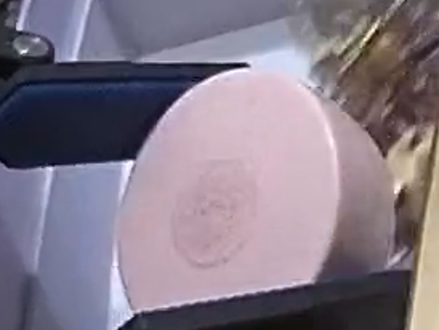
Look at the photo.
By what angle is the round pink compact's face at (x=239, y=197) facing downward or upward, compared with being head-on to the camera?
28 degrees up
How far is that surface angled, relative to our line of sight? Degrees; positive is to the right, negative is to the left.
-32
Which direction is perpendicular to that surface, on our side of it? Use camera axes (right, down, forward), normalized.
x=-0.49, y=-0.43, z=-0.75
